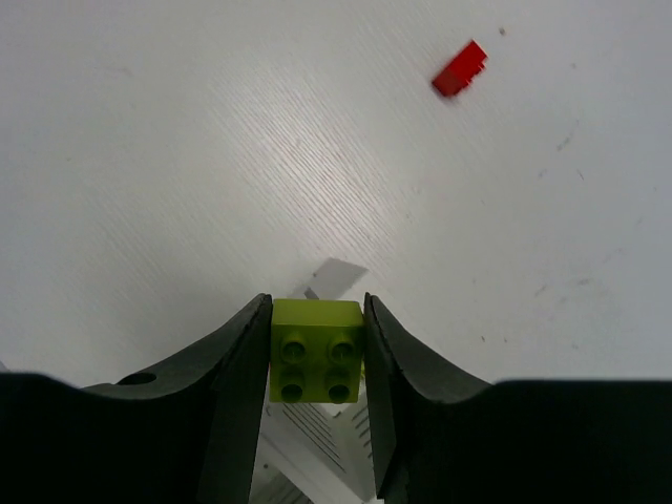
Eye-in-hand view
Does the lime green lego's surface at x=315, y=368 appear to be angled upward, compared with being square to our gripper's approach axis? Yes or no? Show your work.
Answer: Normal (right, down, forward): (0.08, 0.24, -0.97)
Fingers: (0.01, -0.77, 0.64)
Result: Yes
